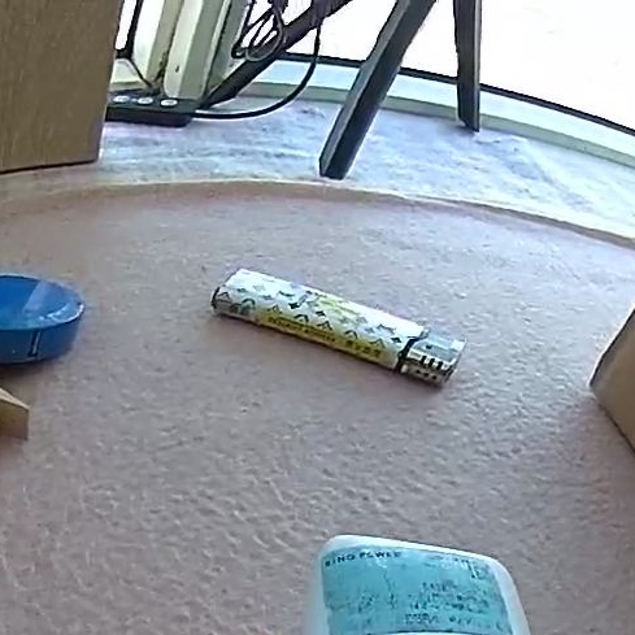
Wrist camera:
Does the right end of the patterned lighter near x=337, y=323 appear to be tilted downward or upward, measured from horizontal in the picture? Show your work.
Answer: Ends: right x=455, y=368; left x=216, y=286
Result: Down
